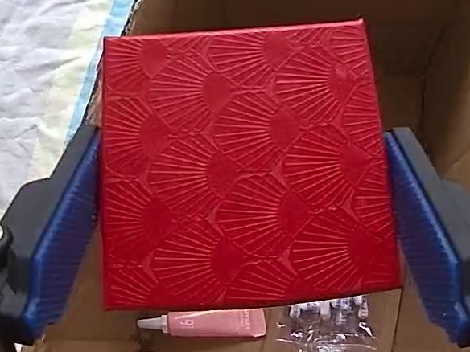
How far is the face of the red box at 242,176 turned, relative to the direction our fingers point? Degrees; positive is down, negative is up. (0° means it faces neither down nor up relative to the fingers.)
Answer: -40
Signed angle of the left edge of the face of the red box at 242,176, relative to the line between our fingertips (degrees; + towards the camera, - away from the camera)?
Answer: -1
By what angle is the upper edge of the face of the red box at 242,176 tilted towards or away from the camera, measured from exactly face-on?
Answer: Away from the camera by 6°.
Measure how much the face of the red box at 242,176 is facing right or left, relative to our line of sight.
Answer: Left by 1°.
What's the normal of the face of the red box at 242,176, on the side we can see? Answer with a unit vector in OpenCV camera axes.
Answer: x=-0.03, y=-0.11, z=-0.99
